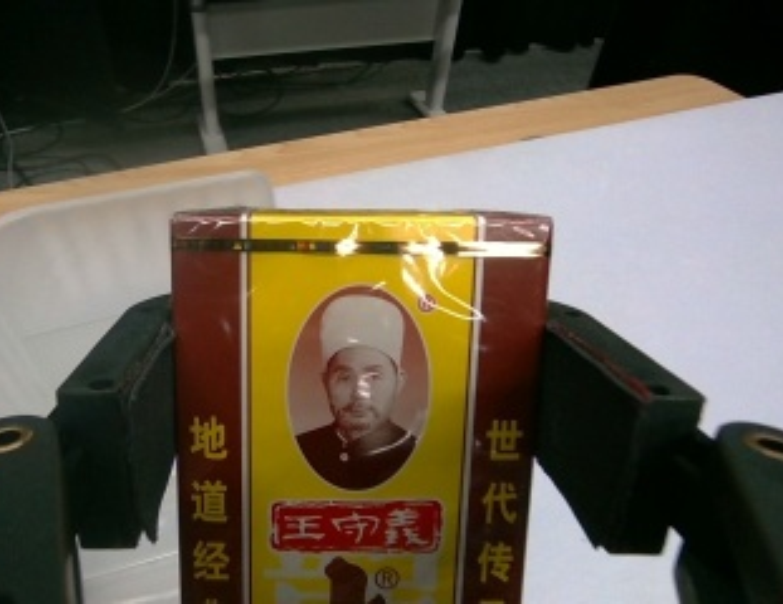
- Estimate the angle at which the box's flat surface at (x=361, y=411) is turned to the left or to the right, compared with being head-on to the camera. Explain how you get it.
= Normal (right, down, forward): [0.17, 0.03, -0.98]
Result: 7° to the right
